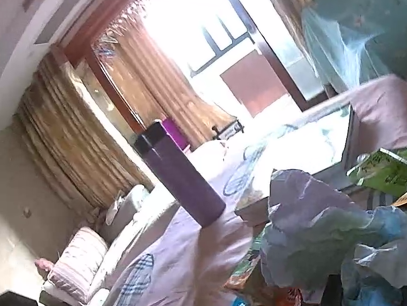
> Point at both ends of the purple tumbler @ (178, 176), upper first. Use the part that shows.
(143, 130) and (216, 219)
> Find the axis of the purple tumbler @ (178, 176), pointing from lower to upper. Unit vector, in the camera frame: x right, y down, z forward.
x=-0.64, y=-0.76, z=-0.06
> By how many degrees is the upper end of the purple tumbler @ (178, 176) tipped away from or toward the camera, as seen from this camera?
toward the camera by 3°
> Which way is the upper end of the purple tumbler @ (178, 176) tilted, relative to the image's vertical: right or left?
left
